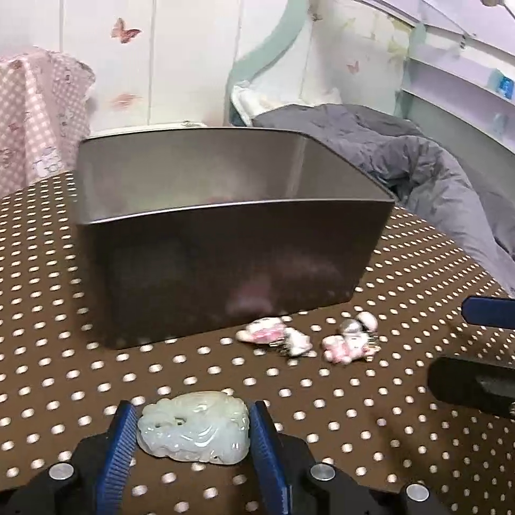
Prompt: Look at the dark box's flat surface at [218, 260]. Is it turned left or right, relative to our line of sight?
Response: Right

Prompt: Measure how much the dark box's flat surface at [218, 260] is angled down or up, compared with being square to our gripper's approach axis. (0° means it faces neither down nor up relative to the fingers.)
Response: 36 deg down

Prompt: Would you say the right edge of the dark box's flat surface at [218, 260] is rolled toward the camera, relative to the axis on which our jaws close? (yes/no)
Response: No

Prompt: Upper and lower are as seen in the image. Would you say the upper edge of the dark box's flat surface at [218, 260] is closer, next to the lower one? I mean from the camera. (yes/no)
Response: Yes

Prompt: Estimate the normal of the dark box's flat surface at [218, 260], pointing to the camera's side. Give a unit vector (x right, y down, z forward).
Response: [0.41, 0.61, -0.68]

